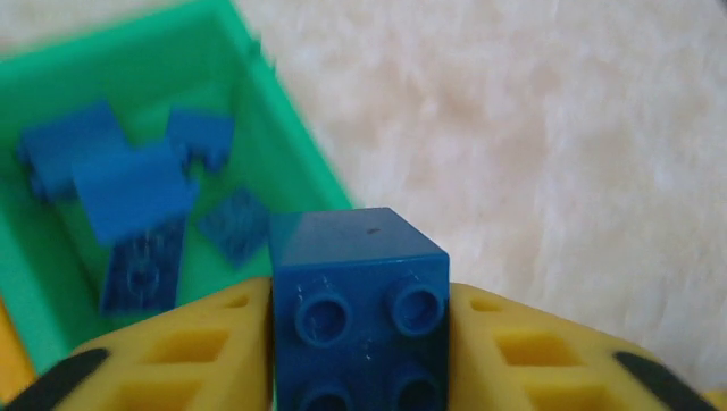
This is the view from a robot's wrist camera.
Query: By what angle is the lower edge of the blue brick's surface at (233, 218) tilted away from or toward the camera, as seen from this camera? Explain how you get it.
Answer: Normal (right, down, forward): [0.26, -0.08, -0.96]
Result: 3 degrees toward the camera.
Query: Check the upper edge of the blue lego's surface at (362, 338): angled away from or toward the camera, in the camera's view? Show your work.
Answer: Normal (right, down, forward): [0.19, 0.19, -0.96]
Result: Toward the camera.
